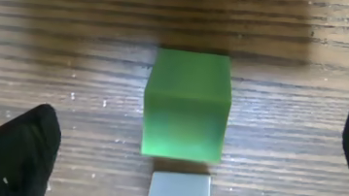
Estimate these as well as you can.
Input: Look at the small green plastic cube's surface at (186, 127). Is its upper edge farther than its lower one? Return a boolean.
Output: False
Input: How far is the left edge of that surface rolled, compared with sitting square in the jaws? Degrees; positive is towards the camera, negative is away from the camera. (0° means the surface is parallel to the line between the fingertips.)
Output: -2
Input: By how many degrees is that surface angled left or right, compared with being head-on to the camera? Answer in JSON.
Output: {"direction": "left", "degrees": 7}
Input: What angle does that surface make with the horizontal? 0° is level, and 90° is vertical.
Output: 2°
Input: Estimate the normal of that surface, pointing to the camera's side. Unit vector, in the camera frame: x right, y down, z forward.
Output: [-0.12, 0.57, -0.81]
